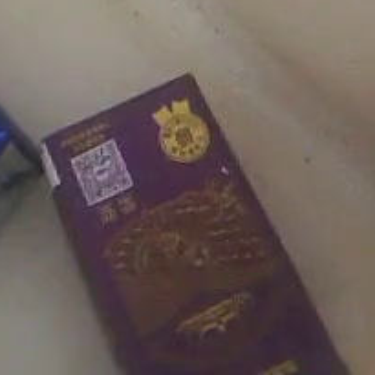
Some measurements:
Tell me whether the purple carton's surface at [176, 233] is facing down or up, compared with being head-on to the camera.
Up
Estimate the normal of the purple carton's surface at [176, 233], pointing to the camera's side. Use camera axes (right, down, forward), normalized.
x=0.00, y=-0.30, z=-0.95
